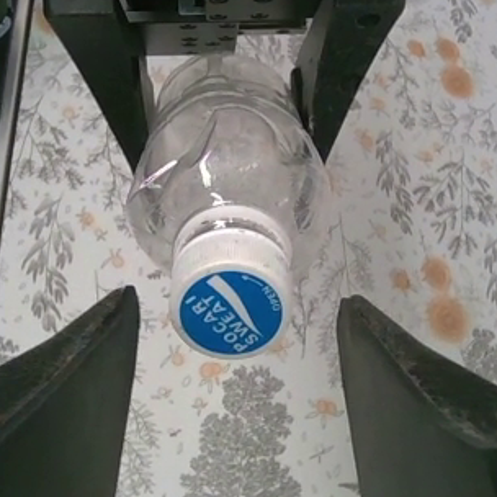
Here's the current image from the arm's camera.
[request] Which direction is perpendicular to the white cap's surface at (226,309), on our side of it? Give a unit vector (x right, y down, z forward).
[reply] (0.03, 0.50, -0.86)
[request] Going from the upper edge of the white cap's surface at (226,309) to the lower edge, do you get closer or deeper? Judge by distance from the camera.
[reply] deeper
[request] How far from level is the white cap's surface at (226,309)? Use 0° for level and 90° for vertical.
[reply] 52 deg
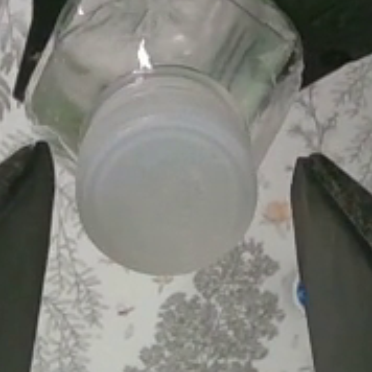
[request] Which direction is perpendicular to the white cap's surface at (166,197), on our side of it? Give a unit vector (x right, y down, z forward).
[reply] (0.05, 0.51, -0.86)
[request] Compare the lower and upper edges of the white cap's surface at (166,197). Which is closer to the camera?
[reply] the upper edge
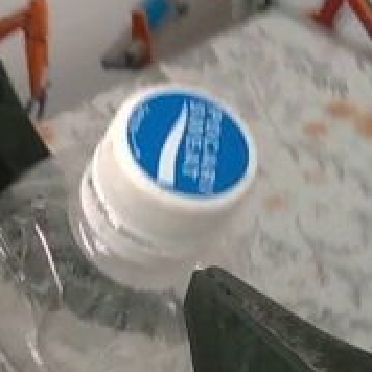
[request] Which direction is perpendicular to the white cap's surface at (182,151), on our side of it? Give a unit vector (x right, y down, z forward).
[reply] (0.29, -0.40, -0.87)
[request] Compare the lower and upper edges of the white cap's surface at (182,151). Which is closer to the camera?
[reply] the lower edge
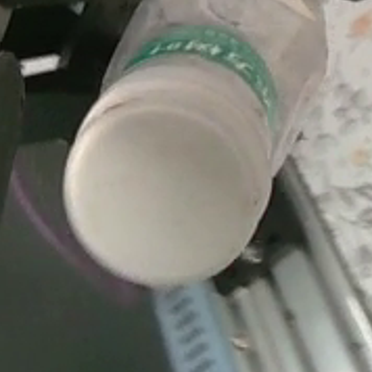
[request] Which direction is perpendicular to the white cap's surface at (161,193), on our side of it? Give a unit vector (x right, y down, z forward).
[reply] (-0.04, 0.31, -0.95)
